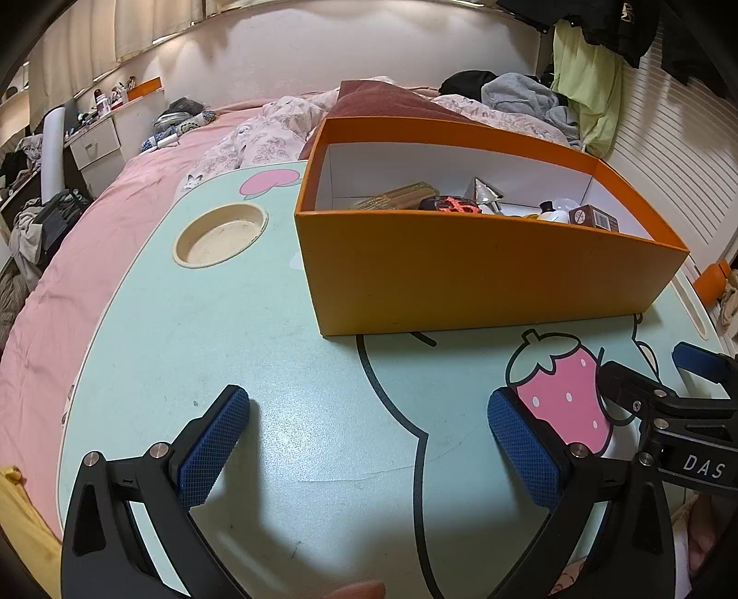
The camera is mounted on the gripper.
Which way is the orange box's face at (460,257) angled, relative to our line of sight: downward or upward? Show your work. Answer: Normal (right, down, forward): (0.04, 0.79, -0.61)
Result: down
